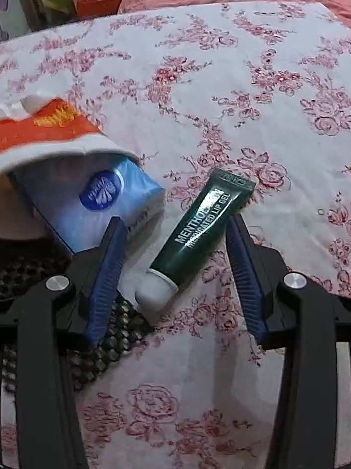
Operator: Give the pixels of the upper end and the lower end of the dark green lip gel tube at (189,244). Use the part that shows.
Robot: (237,171) and (139,316)
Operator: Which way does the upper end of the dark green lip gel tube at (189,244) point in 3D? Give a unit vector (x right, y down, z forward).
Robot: (0.54, -0.76, 0.36)
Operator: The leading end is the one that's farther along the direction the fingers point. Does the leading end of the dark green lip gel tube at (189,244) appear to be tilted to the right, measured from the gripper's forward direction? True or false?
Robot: true
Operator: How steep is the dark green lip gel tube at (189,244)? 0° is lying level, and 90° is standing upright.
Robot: 3 degrees
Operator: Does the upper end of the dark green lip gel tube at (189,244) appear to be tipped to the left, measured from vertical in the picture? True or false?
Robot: false
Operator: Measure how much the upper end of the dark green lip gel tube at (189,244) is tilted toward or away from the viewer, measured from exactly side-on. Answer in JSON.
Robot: {"direction": "away", "degrees": 23}
